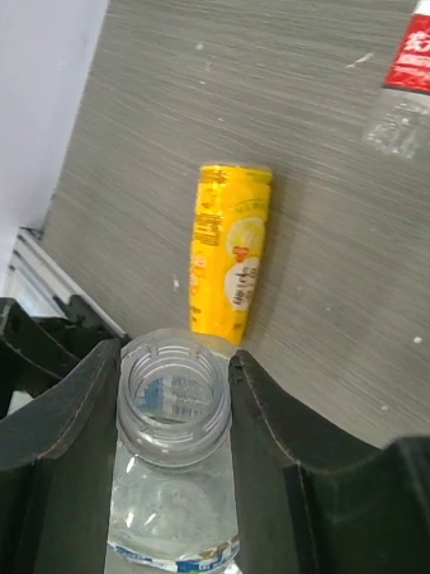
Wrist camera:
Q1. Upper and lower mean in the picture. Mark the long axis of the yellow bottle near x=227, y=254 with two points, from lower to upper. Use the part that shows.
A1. x=214, y=341 and x=240, y=165

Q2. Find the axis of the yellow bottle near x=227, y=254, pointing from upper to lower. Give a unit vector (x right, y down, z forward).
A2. (-0.14, 0.97, 0.20)

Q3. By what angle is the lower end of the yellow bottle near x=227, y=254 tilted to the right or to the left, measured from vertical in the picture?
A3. to the left by 8°

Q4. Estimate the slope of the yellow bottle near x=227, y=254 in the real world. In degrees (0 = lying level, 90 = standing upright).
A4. 5°

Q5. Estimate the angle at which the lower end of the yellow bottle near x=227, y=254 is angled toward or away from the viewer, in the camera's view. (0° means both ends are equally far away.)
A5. away from the viewer by 8°

